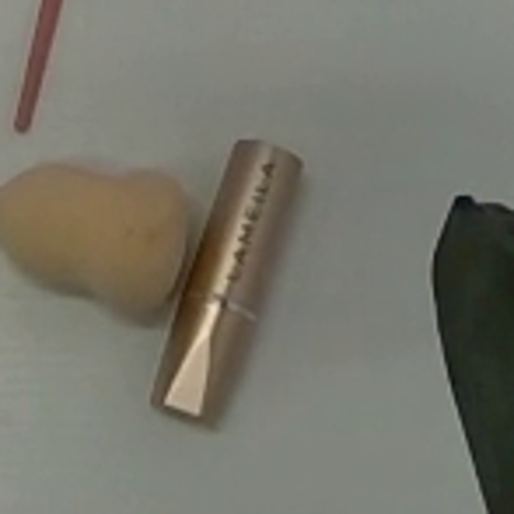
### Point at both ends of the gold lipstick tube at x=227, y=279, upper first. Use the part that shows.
x=273, y=144 and x=179, y=416

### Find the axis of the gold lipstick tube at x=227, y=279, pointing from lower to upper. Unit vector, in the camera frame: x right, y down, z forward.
[0.33, -0.93, 0.18]

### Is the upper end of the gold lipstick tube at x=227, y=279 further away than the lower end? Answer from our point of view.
Yes

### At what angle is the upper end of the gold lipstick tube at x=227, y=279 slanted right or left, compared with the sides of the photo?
Right by 19°

